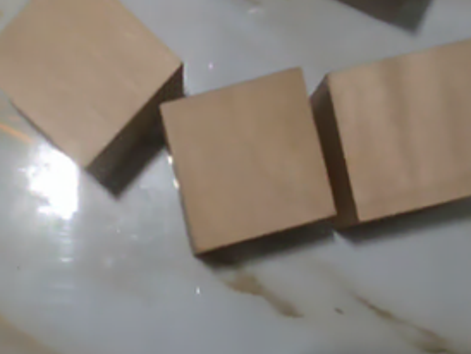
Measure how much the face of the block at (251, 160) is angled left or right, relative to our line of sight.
Right by 6 deg.
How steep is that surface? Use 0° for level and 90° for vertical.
0 deg.
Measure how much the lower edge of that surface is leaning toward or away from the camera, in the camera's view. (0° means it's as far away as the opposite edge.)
Toward by 8 deg.
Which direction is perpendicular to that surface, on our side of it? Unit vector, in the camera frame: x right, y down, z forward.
x=0.08, y=-0.12, z=-0.99
